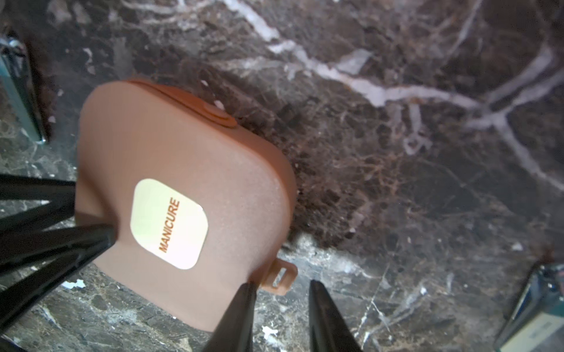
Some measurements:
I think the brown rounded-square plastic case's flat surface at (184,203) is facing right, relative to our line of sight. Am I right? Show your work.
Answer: Normal (right, down, forward): [-0.19, 0.26, -0.95]
Result: no
